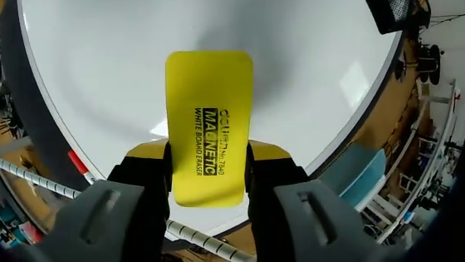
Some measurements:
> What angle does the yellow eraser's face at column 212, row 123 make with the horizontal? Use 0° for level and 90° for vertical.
1°
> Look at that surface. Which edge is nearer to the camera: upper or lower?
The upper edge
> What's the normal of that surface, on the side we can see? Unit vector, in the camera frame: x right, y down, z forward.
[0.12, 0.33, -0.94]
